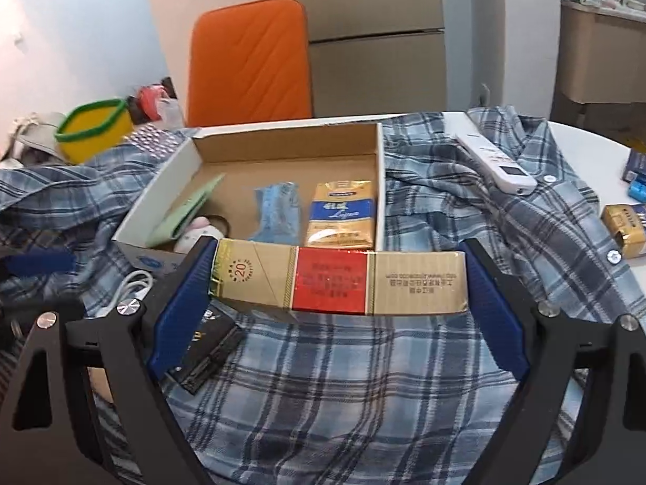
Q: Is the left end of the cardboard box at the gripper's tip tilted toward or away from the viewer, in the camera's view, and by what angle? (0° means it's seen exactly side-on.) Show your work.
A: Ends: left [212, 268]; right [467, 282]
Axis, right to left (right, down, forward): [-0.99, -0.06, 0.09]
Result: Away by 2 deg
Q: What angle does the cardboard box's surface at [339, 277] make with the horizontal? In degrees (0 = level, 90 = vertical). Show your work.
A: Normal (right, down, forward): [-0.06, -0.37, -0.93]
Up: [-0.17, -0.68, -0.72]
Result: 22 deg
